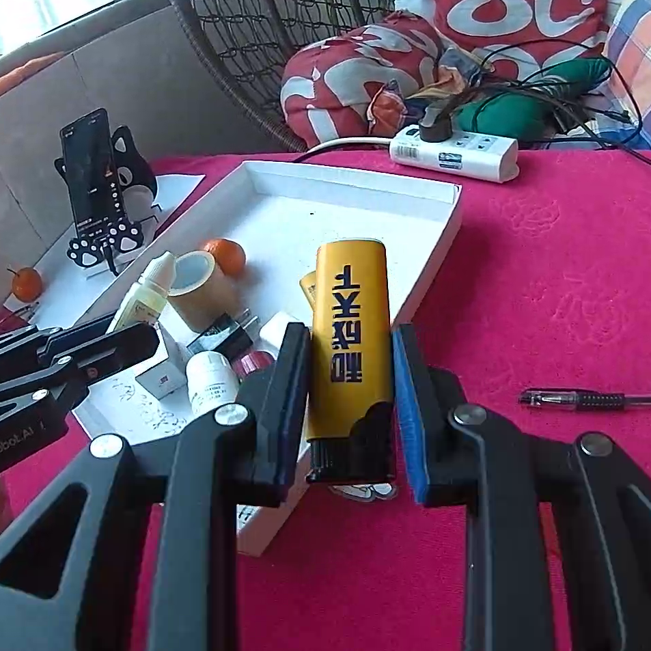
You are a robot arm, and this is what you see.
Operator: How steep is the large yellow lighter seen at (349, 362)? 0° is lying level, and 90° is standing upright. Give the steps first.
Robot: Ends: upper (349, 239); lower (350, 484)
Axis, lower to upper (right, down, forward): [0.03, -0.89, 0.45]
Up: [-0.29, -0.59, -0.75]
Result: 11 deg
